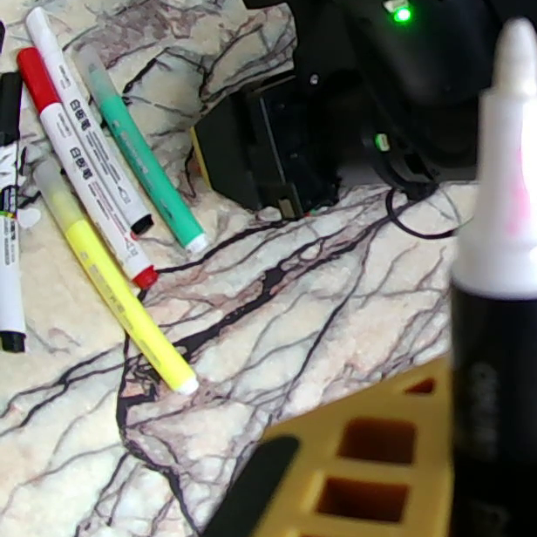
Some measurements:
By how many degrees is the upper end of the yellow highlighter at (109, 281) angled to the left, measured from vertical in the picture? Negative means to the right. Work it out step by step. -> Ends: upper (40, 162); lower (193, 391)
Result: 34
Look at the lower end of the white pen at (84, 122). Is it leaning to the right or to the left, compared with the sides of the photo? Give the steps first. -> Ends: lower (146, 230); upper (33, 8)
Result: right
